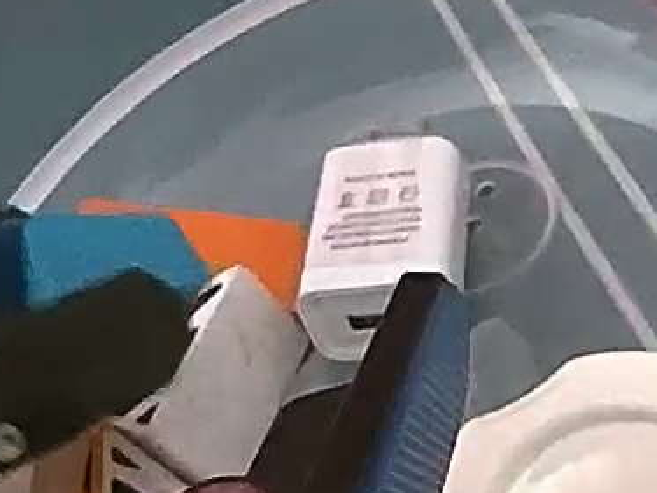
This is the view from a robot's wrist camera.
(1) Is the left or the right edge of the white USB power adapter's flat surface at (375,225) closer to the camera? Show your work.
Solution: Normal (right, down, forward): (-0.29, -0.66, -0.69)
Result: right
